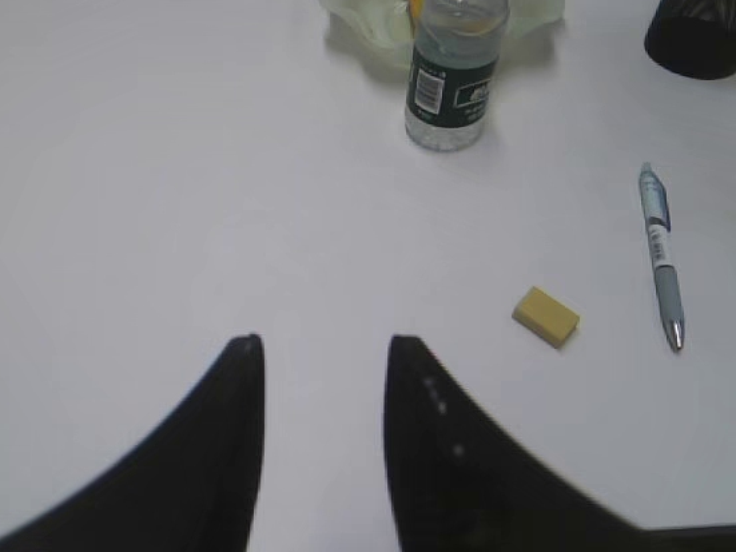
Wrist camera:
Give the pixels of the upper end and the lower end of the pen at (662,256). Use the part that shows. (648,163) and (676,352)
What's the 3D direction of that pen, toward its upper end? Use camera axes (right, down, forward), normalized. [0.16, -0.81, 0.56]
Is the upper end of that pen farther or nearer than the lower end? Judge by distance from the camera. farther
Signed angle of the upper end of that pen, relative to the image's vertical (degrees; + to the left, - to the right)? 9
